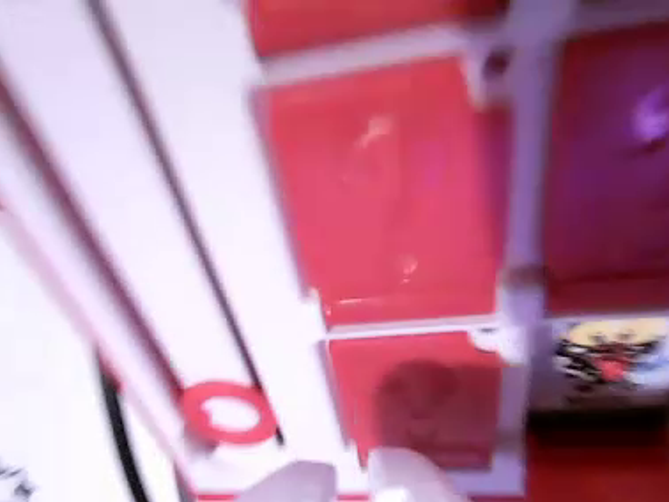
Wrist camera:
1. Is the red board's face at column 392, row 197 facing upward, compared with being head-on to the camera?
Nope.
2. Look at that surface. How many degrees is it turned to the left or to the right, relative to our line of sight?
0°.
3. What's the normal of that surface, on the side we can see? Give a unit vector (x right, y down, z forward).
[-0.07, 0.61, -0.79]
